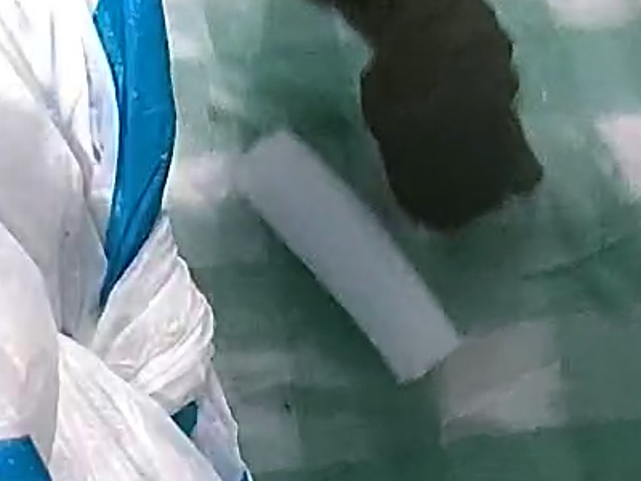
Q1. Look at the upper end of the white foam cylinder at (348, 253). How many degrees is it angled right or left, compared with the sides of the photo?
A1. 40° left.

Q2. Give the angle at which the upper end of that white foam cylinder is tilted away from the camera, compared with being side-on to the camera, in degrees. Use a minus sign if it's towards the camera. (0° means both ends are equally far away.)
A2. 12

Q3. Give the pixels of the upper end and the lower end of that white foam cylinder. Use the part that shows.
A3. (254, 142) and (440, 365)

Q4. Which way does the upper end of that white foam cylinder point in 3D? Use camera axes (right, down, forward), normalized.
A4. [-0.62, -0.75, 0.23]

